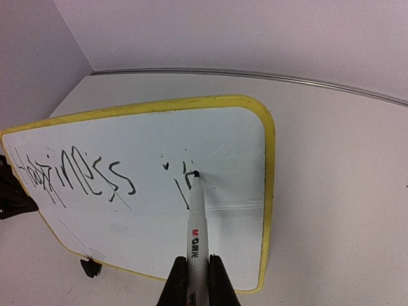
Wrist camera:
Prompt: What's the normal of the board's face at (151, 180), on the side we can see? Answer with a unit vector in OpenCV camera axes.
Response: [-0.24, 0.50, -0.83]

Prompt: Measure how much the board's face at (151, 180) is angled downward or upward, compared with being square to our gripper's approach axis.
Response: 5° downward

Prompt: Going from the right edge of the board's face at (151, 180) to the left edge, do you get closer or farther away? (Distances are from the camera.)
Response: farther away

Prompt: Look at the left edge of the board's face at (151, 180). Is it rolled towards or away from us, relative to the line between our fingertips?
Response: away from us

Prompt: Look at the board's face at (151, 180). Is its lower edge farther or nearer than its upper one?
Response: farther

